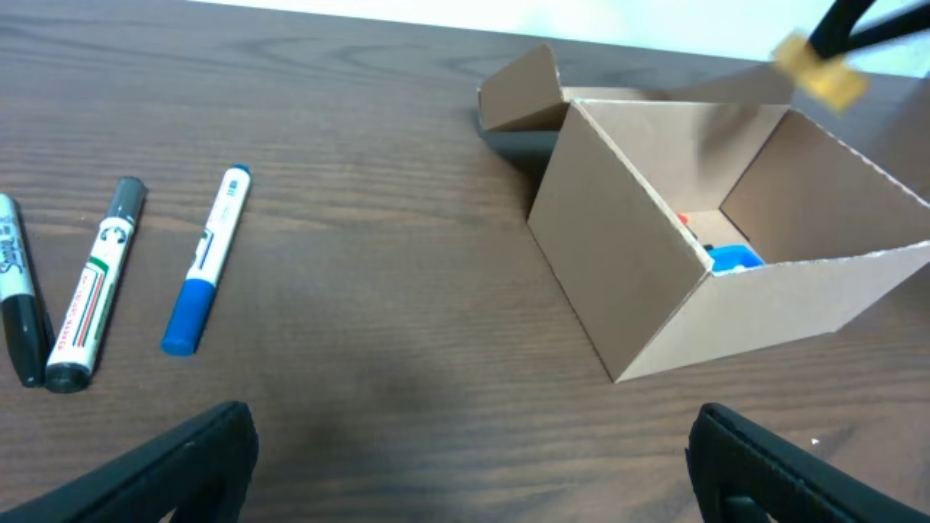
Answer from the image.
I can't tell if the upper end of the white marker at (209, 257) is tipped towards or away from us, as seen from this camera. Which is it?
away from us
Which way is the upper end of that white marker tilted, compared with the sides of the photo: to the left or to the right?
to the right
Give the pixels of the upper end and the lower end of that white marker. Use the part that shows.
(241, 164) and (175, 354)
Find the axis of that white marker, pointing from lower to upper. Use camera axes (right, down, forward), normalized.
x=-0.09, y=-0.76, z=0.65
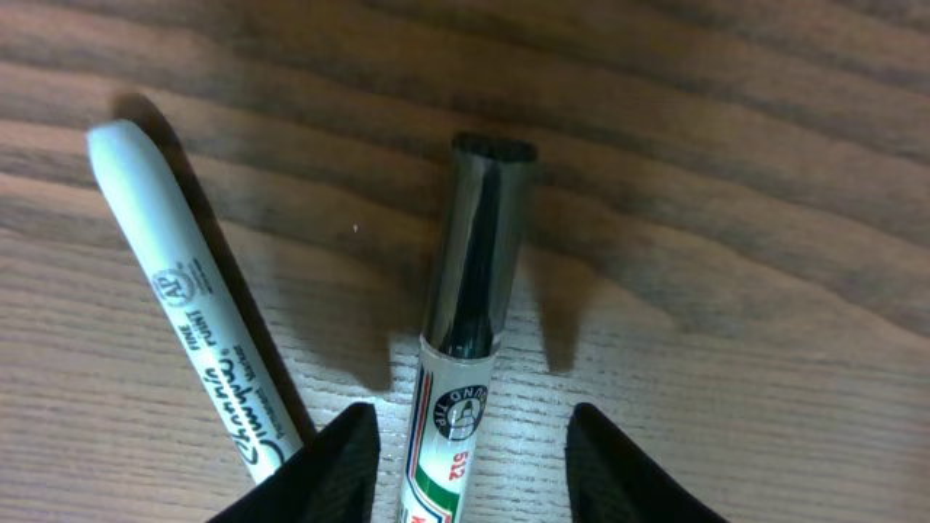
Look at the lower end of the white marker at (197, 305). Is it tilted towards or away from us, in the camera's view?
away from us
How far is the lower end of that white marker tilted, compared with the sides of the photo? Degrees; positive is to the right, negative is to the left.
27
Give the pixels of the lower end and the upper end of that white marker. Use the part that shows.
(280, 469) and (106, 123)
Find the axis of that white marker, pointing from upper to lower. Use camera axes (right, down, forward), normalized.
x=0.26, y=0.91, z=0.33
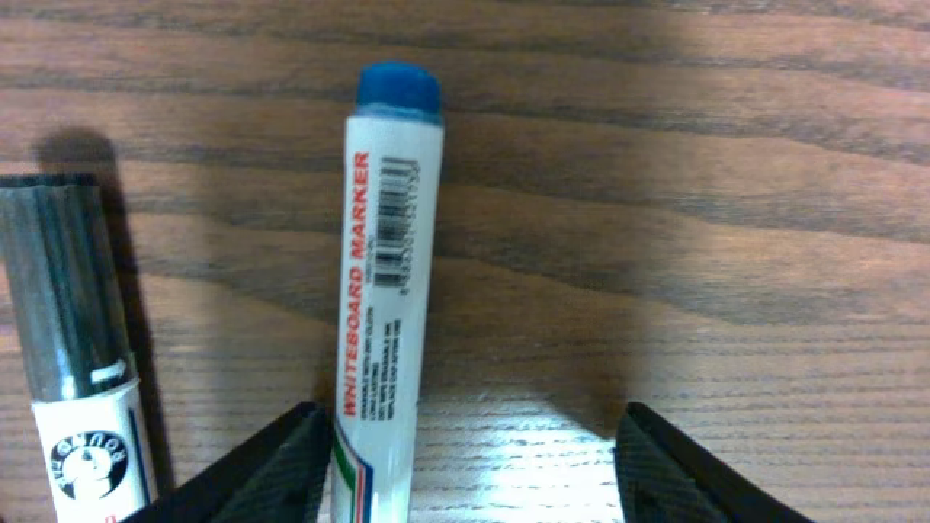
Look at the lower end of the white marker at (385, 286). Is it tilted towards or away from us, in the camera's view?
away from us
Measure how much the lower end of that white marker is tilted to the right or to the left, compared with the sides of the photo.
5 degrees to the left
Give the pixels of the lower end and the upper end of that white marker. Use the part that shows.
(366, 522) and (404, 64)
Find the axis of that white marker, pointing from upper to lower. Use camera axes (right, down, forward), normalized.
x=-0.11, y=0.98, z=0.18
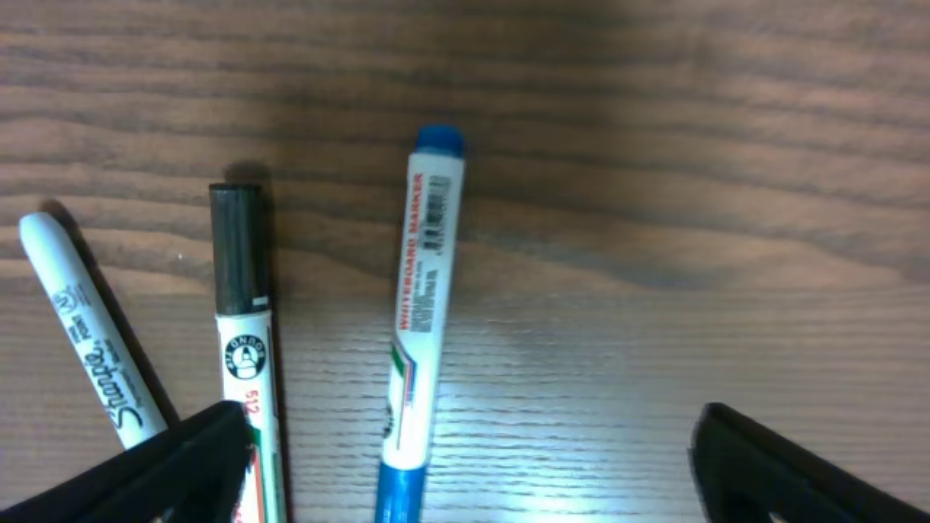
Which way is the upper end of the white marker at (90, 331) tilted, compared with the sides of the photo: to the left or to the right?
to the left
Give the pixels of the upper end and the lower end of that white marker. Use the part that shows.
(29, 214) and (146, 439)
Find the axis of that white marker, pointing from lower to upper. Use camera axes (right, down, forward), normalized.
x=-0.42, y=-0.90, z=-0.05
